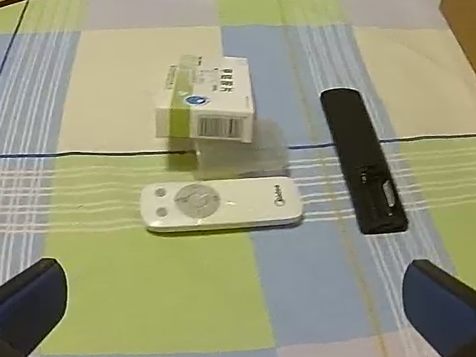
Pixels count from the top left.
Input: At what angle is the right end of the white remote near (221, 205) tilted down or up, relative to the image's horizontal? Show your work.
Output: Ends: right (301, 198); left (140, 211)
Result: 5 degrees up
